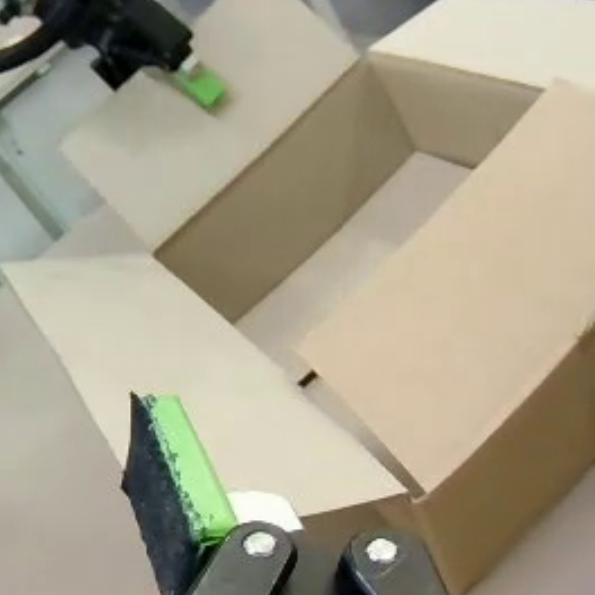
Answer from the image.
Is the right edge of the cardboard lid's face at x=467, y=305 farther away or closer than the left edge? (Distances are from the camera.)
closer
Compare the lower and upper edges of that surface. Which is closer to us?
lower
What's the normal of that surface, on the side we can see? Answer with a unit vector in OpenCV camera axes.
x=-0.39, y=-0.63, z=-0.67
